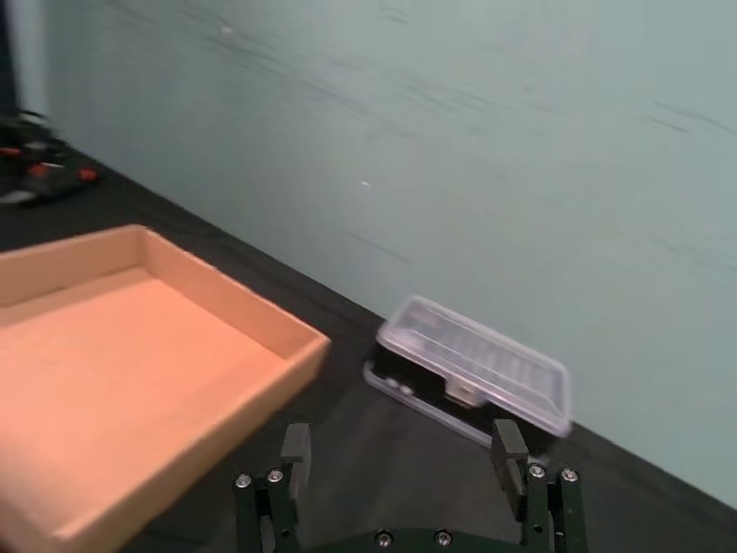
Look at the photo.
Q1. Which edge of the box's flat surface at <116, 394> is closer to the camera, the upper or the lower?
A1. lower

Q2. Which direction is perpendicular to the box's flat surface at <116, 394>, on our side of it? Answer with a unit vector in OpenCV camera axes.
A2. x=0.31, y=-0.84, z=-0.44

